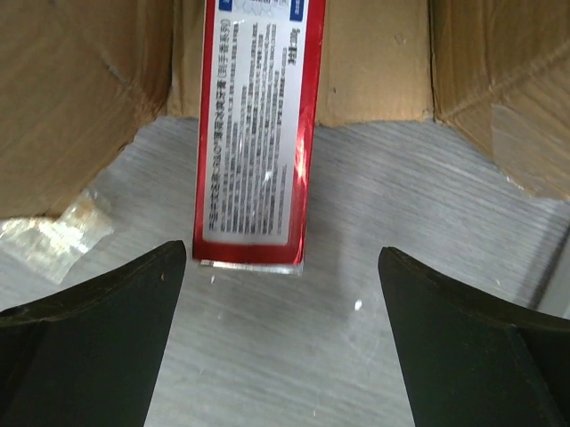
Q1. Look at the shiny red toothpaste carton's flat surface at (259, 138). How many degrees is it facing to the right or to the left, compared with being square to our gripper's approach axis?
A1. 5° right

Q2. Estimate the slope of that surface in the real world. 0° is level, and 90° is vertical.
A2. 6°

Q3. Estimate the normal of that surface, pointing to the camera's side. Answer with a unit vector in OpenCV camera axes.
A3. (0.06, 0.10, -0.99)

